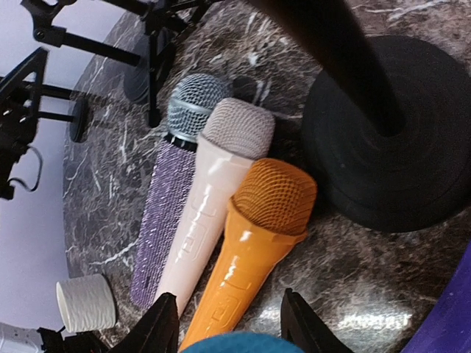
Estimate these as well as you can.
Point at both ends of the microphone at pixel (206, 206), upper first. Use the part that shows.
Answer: (243, 101) and (170, 312)
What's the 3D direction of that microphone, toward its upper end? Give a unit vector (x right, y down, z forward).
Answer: x=0.33, y=-0.87, z=-0.36
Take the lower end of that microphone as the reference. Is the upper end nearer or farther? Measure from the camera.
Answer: nearer
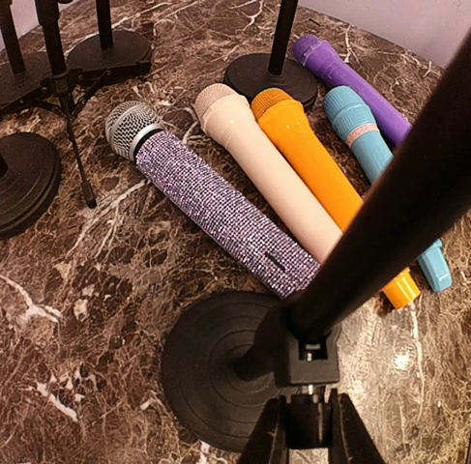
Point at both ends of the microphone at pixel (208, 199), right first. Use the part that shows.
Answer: (305, 287) and (114, 108)
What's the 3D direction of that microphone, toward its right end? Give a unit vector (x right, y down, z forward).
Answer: x=0.72, y=0.66, z=-0.21
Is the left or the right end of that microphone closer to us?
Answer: right
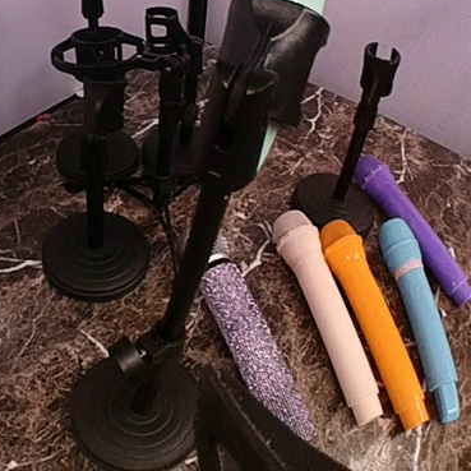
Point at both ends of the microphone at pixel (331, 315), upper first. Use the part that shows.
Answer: (284, 213) and (371, 421)
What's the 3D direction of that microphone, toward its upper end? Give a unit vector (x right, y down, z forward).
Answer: x=-0.34, y=-0.80, z=0.50
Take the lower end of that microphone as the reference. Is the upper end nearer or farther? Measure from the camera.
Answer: farther
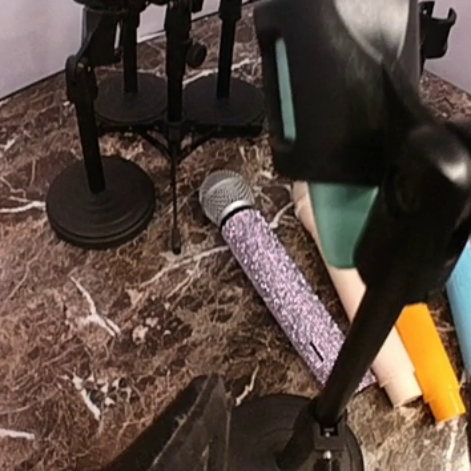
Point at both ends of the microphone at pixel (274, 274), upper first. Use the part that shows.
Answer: (211, 173) and (340, 372)
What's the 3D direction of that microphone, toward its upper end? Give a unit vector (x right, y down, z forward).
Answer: x=-0.45, y=-0.76, z=0.48
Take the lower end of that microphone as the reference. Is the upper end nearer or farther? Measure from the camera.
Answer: farther
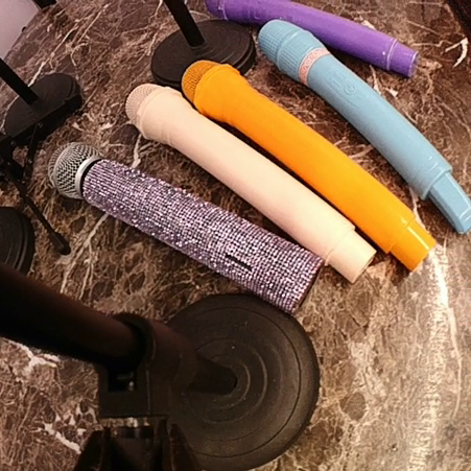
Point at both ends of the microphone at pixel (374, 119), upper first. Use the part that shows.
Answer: (265, 24) and (465, 233)
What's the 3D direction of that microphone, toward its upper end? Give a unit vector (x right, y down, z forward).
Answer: x=-0.48, y=-0.79, z=0.37
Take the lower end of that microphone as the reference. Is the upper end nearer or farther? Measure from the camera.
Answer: farther
